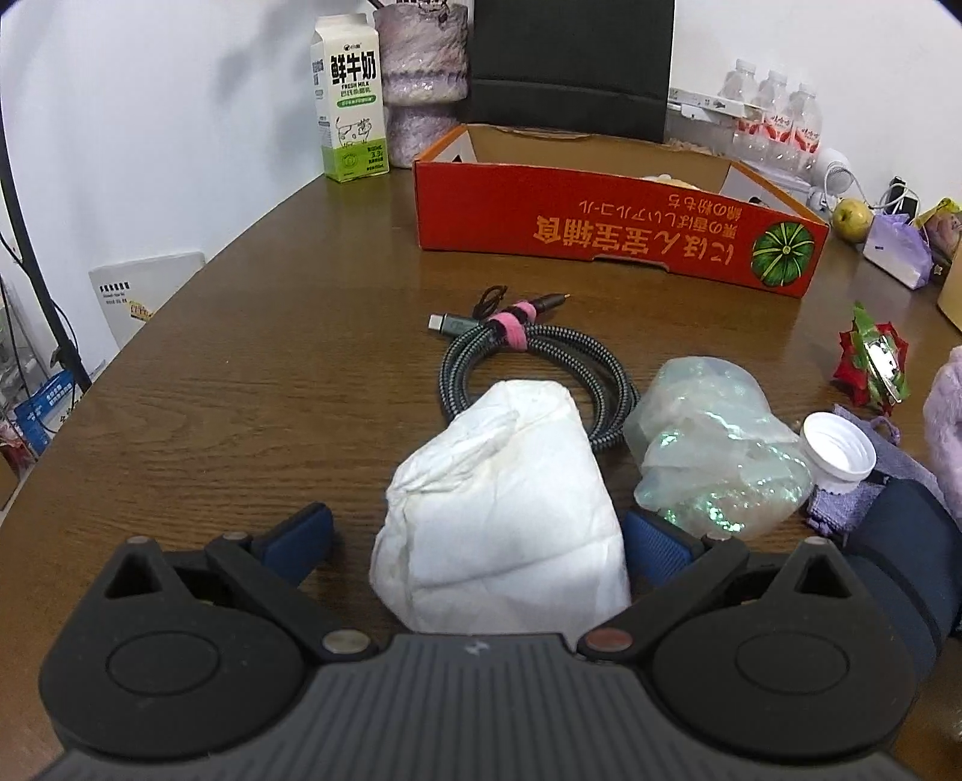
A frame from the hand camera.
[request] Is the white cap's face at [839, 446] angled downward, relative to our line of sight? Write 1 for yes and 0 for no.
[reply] 0
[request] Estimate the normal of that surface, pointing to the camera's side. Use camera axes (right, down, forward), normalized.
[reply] [-0.10, -0.81, -0.58]
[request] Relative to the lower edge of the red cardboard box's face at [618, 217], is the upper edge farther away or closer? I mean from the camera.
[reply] Closer.
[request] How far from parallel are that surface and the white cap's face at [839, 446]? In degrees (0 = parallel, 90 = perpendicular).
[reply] 82 degrees.
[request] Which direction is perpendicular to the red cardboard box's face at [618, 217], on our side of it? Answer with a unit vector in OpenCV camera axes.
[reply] [-0.12, 0.69, -0.72]
